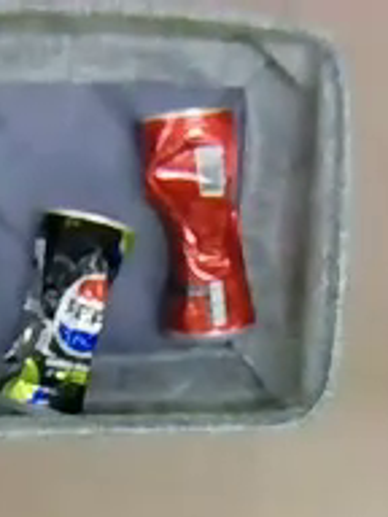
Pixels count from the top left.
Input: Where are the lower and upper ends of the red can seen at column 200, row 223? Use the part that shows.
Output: column 213, row 336 and column 186, row 110
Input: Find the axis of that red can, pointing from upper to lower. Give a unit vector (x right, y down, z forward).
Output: x=0.11, y=0.99, z=-0.01
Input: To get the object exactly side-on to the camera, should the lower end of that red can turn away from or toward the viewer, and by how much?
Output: Turn it 3° away from the viewer
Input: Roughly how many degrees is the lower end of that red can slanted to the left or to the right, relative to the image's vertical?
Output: 7° right
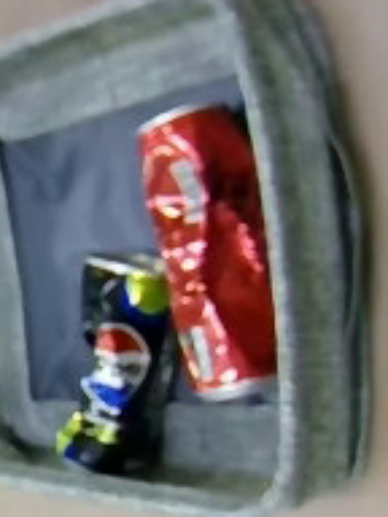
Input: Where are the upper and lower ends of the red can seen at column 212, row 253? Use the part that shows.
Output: column 182, row 108 and column 232, row 399
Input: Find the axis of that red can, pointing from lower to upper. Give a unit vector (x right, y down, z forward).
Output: x=-0.16, y=-0.98, z=0.15
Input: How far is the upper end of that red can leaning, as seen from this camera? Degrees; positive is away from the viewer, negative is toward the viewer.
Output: 9
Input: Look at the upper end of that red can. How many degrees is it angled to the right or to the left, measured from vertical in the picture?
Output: 10° left
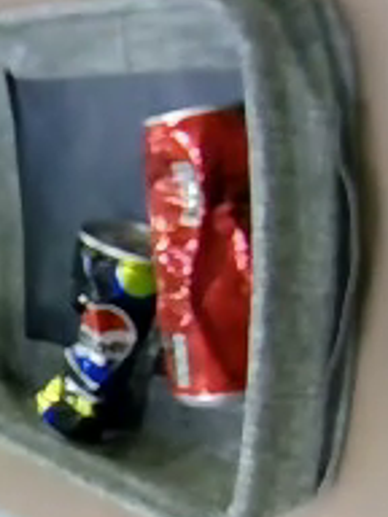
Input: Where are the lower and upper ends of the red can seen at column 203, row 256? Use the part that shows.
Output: column 207, row 402 and column 190, row 110
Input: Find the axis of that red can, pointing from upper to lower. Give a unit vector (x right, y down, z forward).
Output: x=0.06, y=1.00, z=0.03
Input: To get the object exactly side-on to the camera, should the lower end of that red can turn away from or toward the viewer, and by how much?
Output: Turn it 1° toward the viewer
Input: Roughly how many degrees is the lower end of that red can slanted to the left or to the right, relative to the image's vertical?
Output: 3° right
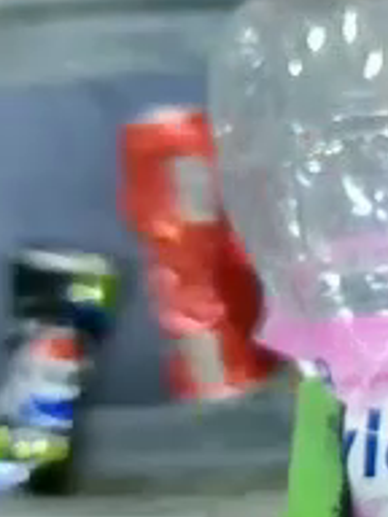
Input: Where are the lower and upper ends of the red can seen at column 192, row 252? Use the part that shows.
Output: column 233, row 395 and column 153, row 109
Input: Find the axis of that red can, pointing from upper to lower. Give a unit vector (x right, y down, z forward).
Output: x=0.27, y=0.96, z=0.00
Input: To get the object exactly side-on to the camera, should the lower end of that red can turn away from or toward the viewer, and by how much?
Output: Turn it 1° away from the viewer
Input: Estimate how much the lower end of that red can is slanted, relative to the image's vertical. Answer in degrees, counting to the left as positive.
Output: -15
